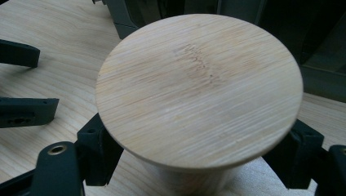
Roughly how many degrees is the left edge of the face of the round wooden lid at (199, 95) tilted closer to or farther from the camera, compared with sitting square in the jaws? 7° farther
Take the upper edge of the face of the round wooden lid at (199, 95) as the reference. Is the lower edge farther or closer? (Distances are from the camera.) Closer
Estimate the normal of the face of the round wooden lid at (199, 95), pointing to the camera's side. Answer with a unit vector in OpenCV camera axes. (-0.12, -0.54, -0.83)
